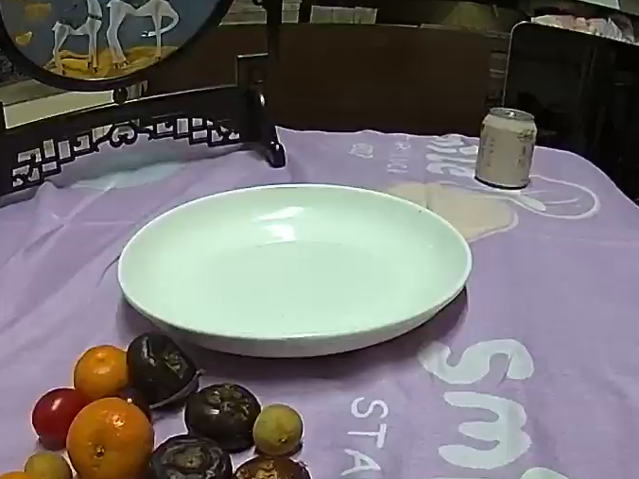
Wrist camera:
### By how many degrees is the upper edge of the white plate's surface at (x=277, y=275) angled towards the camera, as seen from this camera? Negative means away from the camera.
-61

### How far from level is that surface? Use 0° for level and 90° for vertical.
2°

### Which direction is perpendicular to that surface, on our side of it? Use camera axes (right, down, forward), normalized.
[0.01, -0.91, -0.43]

